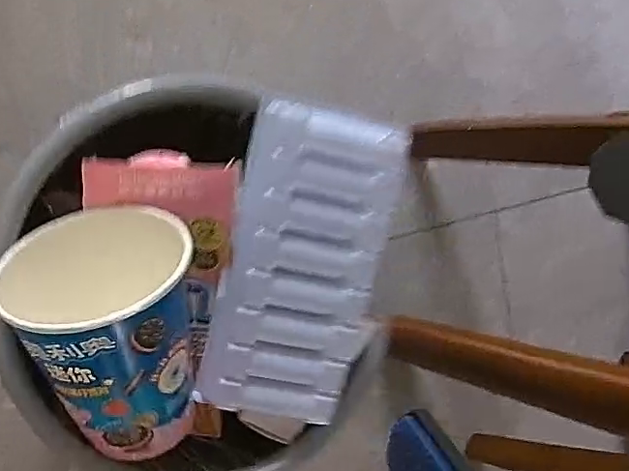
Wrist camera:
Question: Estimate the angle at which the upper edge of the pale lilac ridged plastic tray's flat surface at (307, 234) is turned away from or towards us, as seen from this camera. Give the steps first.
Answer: Normal (right, down, forward): x=0.25, y=0.08, z=-0.96
Result: 5° towards

